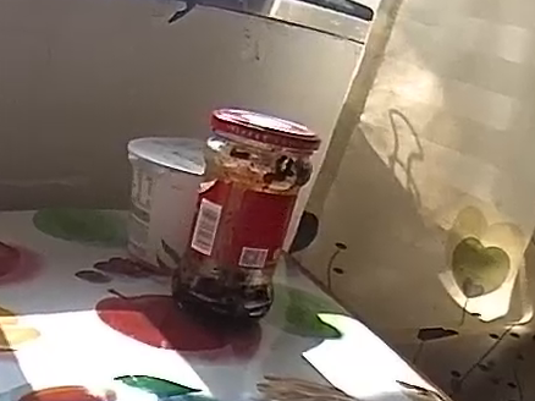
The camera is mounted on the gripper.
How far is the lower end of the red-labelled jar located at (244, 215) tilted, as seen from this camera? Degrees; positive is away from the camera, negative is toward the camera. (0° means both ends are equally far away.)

15

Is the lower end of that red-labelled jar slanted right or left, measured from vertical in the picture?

left

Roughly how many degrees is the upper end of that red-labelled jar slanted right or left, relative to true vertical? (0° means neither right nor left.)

2° left

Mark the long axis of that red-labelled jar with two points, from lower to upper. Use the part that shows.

(220, 317) and (268, 115)

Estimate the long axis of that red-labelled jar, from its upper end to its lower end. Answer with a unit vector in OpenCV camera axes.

(-0.23, 0.94, 0.24)

